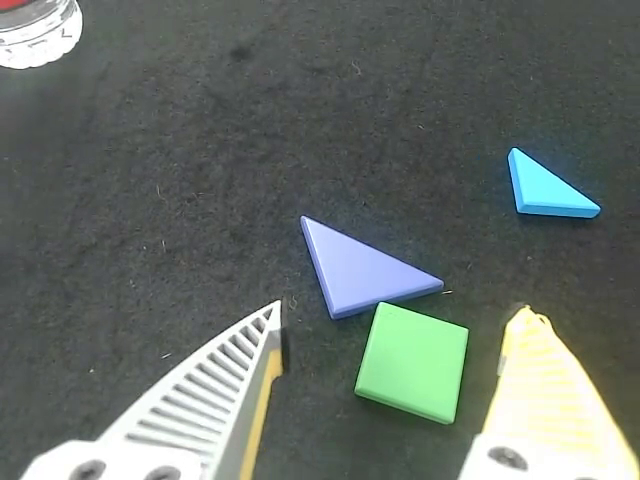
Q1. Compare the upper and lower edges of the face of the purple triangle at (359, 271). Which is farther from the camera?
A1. upper

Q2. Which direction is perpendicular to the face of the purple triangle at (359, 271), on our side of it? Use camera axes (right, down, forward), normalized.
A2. (0.03, -0.46, -0.89)

